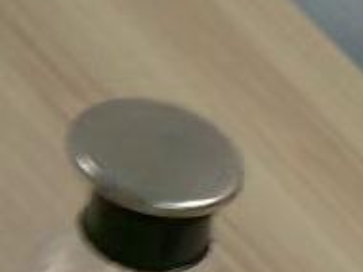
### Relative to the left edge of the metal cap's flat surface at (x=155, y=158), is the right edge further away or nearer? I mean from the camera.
further away

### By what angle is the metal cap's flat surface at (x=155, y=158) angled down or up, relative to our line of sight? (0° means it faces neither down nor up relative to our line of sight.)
46 deg up

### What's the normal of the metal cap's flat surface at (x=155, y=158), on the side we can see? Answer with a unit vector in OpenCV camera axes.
(0.21, -0.72, -0.66)

